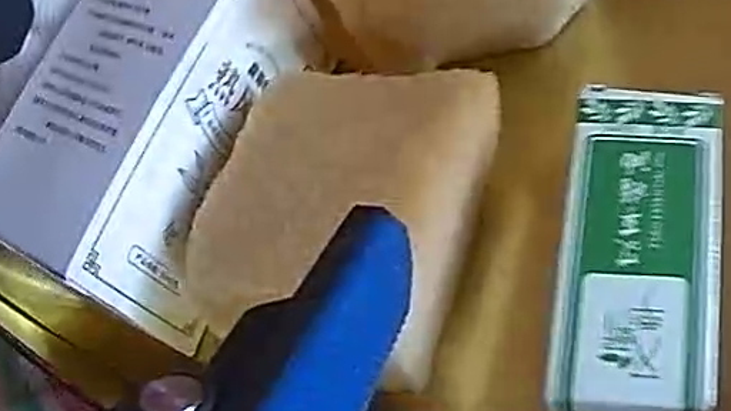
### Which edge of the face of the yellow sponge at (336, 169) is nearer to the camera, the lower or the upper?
lower

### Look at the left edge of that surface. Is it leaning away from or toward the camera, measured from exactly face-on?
away

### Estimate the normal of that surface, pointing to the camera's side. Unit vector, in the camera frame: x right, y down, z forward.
[-0.31, -0.45, -0.84]

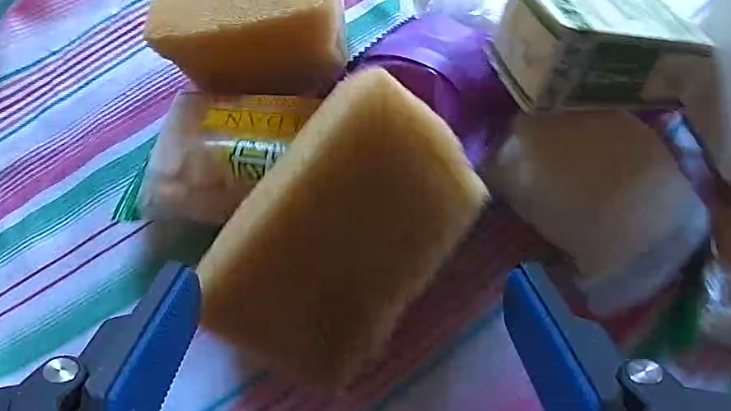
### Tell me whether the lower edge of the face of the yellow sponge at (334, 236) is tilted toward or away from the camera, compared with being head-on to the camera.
away

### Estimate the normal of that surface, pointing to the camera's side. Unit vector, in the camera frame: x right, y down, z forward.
[0.04, 0.33, -0.94]

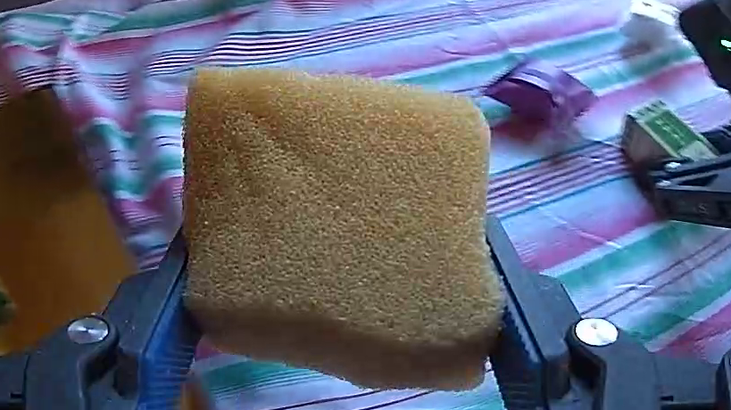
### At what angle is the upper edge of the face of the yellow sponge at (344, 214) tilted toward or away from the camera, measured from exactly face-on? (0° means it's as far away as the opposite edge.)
17 degrees away

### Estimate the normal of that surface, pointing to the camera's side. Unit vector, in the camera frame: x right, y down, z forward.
[0.01, -0.31, -0.95]

